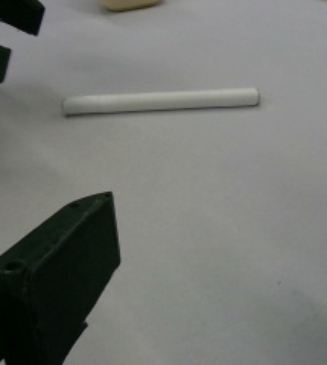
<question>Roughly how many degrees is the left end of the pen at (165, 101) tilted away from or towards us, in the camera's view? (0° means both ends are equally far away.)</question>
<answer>14 deg away from us.</answer>
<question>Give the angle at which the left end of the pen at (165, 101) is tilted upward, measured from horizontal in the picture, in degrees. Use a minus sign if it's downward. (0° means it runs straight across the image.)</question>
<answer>-3</answer>
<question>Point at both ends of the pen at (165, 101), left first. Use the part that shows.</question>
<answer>(61, 106) and (259, 97)</answer>
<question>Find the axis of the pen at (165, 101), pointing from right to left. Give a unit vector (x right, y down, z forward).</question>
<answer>(-0.97, 0.04, 0.24)</answer>
